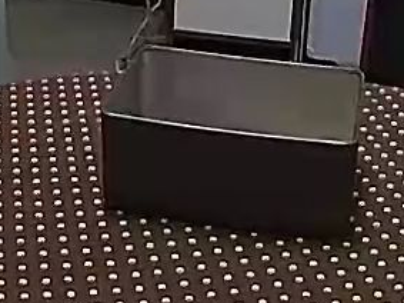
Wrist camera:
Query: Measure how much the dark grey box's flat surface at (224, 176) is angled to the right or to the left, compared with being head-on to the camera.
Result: Left by 12 deg.
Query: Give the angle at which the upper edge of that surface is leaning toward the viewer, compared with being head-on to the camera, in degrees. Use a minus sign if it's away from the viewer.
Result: 33
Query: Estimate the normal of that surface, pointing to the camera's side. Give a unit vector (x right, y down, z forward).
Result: (-0.19, 0.52, -0.83)
